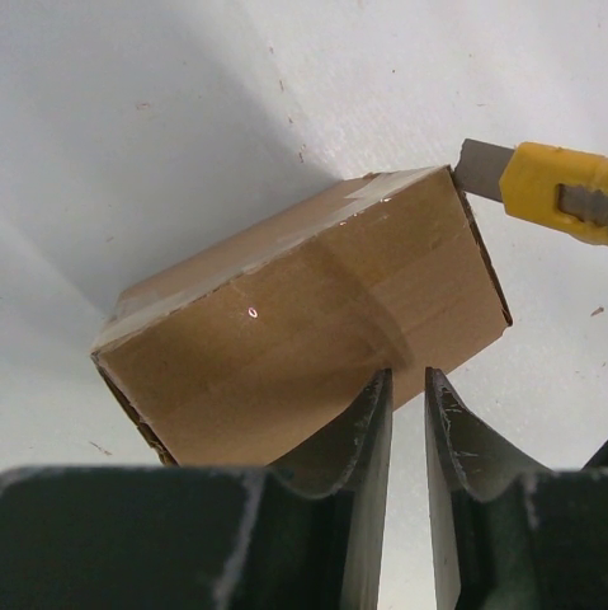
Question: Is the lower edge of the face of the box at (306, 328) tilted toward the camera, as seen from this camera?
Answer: no

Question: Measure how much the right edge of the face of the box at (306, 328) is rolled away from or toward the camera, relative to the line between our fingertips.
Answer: away from the camera by 24 deg

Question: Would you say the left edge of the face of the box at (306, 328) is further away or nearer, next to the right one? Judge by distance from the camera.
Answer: nearer

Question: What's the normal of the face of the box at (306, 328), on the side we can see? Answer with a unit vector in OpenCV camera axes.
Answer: [0.21, 0.14, -0.97]

